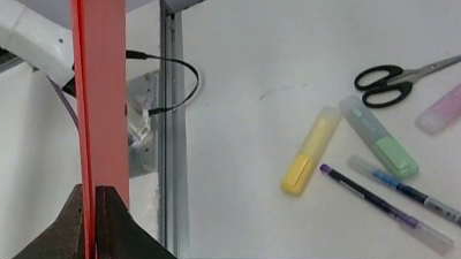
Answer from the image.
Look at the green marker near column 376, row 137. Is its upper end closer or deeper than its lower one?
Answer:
Deeper.
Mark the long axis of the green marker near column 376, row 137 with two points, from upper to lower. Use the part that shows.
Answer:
column 344, row 99 and column 411, row 177
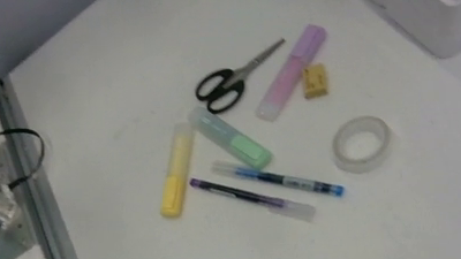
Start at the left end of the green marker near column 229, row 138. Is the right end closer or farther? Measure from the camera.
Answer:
Closer.
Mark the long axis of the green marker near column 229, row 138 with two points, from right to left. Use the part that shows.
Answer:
column 267, row 164 and column 190, row 113
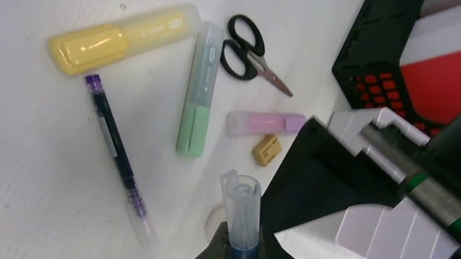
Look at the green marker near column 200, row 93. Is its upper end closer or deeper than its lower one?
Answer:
Deeper.
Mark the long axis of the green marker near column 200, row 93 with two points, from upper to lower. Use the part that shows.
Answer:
column 214, row 23 and column 188, row 156
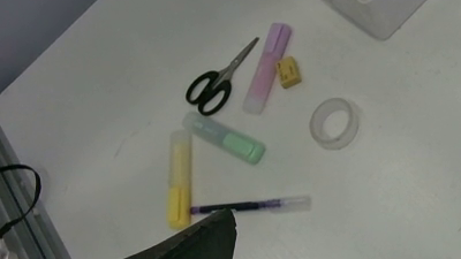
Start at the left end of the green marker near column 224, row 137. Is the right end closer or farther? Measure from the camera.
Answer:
Closer.
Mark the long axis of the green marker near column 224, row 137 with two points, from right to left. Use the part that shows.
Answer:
column 262, row 155 and column 184, row 118
